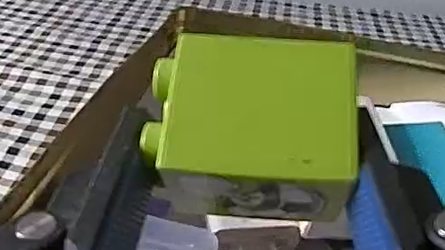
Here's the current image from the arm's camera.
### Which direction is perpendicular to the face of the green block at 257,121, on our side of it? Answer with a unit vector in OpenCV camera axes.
[-0.03, -0.36, -0.93]

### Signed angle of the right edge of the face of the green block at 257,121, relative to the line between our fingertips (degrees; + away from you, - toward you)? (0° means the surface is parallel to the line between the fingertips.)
0

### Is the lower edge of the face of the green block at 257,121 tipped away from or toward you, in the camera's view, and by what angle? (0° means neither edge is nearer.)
21 degrees toward me.

